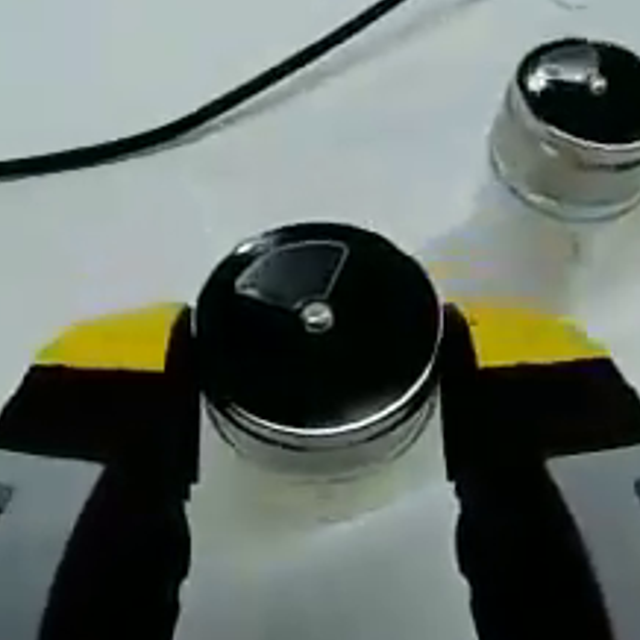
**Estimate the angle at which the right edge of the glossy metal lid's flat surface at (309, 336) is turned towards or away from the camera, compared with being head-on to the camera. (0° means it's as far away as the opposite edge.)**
Towards by 4°.

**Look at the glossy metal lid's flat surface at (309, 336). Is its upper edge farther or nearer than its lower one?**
Farther.

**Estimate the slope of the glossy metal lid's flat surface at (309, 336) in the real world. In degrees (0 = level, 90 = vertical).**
7°.

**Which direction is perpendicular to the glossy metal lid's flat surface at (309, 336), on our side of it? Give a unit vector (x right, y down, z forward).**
(-0.05, -0.35, -0.93)

